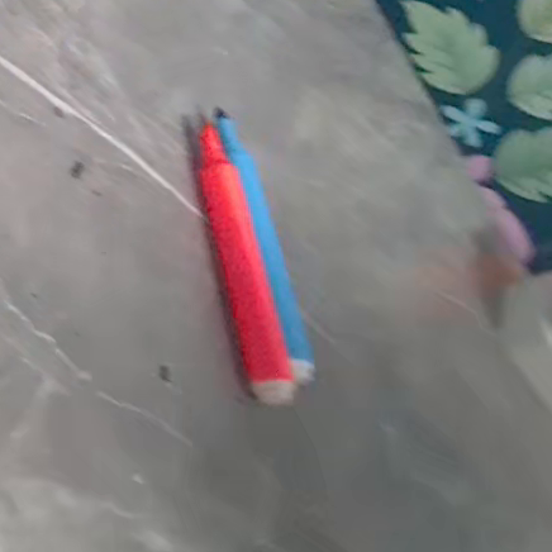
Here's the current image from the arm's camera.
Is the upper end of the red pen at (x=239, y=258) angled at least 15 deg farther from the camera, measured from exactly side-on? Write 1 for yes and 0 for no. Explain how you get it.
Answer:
Ends: upper (x=203, y=123); lower (x=277, y=404)
Axis, lower to upper (right, down, forward): [-0.20, -0.90, 0.38]
Result: 1
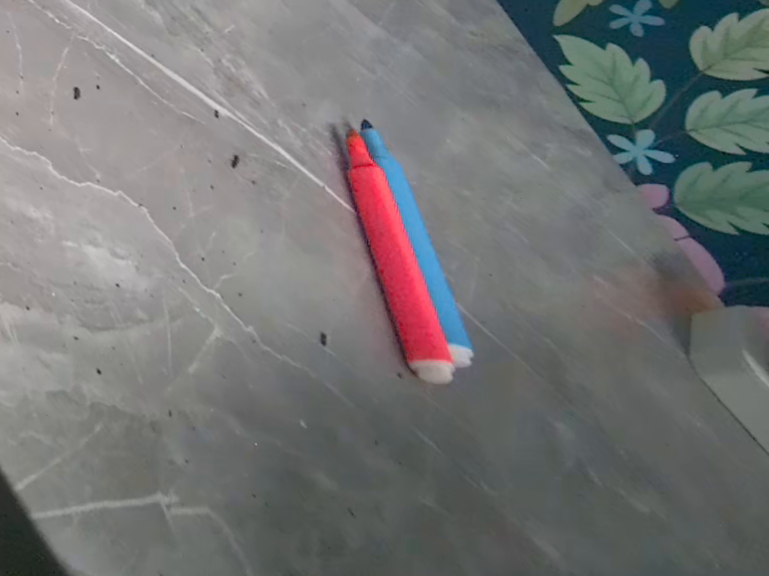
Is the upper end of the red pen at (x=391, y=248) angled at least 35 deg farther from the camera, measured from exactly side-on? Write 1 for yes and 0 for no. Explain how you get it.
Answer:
Ends: upper (x=349, y=129); lower (x=438, y=384)
Axis, lower to upper (right, down, forward): [-0.16, -0.90, 0.39]
Result: 0
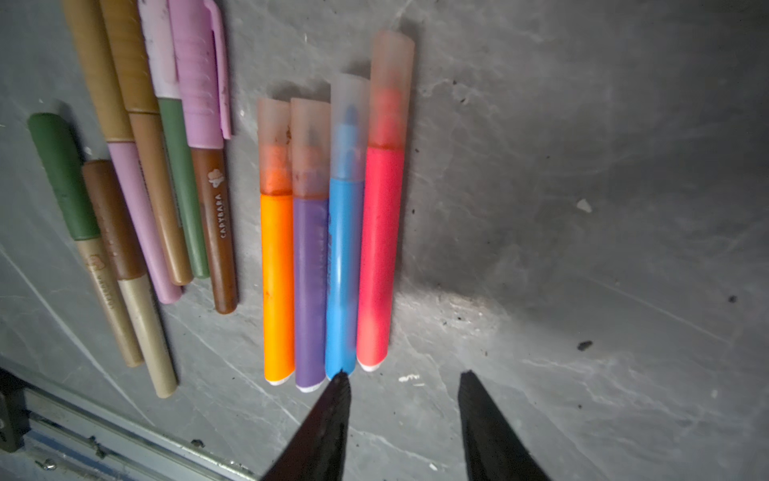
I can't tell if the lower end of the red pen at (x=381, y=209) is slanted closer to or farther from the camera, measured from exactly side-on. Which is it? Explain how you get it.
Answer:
Ends: lower (x=370, y=371); upper (x=394, y=31)
Axis, upper to lower (right, down, forward): [-0.07, 0.95, 0.30]
Result: farther
